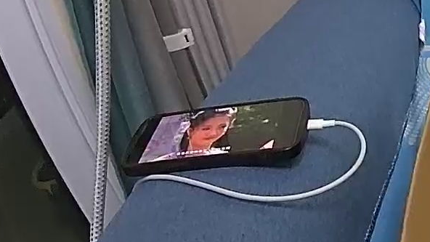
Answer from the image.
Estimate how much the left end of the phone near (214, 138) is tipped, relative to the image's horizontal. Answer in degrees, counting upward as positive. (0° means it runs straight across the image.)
-7
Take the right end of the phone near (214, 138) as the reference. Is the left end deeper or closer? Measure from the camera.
Deeper.
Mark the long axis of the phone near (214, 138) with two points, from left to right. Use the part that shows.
(119, 151) and (311, 127)
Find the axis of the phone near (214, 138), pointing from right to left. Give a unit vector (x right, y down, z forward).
[-0.94, 0.10, 0.33]
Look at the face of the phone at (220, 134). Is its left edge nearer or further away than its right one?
Further away.
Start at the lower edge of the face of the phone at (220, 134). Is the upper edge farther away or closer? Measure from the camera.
Farther away.
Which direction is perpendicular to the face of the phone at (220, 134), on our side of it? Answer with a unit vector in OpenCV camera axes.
[-0.28, -0.81, -0.51]
